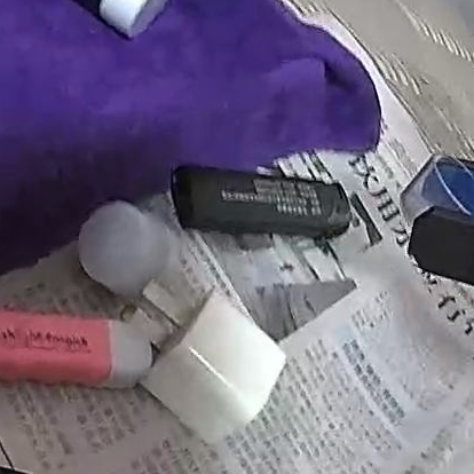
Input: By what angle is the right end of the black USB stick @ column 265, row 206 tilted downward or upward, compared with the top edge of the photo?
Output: 5° down
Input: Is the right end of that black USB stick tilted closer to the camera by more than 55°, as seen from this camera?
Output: nope
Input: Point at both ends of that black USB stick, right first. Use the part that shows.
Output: column 357, row 213 and column 172, row 199
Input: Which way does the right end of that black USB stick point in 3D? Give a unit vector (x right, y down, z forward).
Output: [0.78, 0.03, 0.62]
